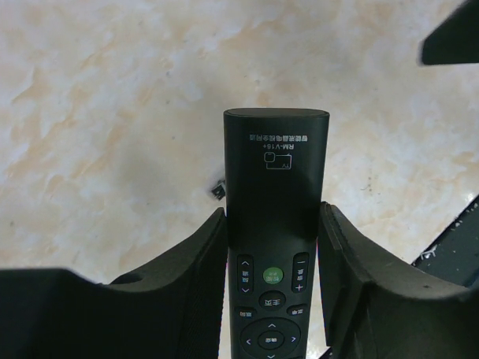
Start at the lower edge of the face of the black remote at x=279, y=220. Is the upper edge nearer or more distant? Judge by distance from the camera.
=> nearer
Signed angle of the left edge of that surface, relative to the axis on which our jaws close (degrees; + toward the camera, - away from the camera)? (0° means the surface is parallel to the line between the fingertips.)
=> 5
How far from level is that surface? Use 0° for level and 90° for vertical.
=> 22 degrees
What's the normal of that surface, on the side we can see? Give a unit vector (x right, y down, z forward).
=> (-0.01, 0.39, -0.92)
